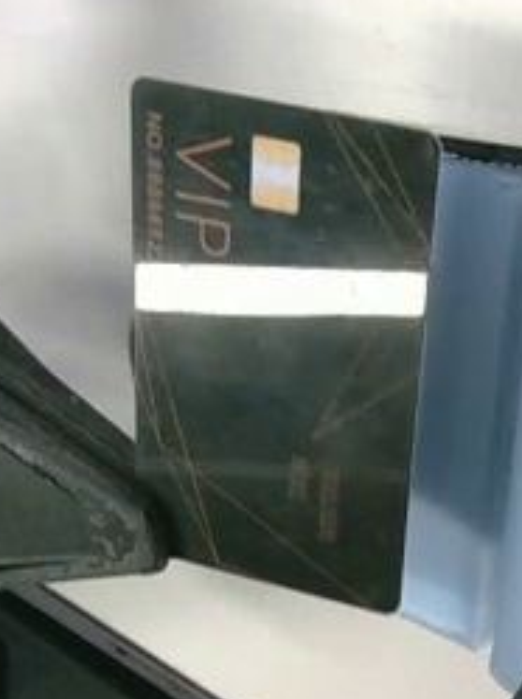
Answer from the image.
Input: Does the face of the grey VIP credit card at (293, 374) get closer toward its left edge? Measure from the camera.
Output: No.
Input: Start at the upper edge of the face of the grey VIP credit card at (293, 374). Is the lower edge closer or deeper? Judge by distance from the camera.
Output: Deeper.
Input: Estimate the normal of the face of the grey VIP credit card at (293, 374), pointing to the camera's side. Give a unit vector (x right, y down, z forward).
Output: x=-0.34, y=0.21, z=-0.92
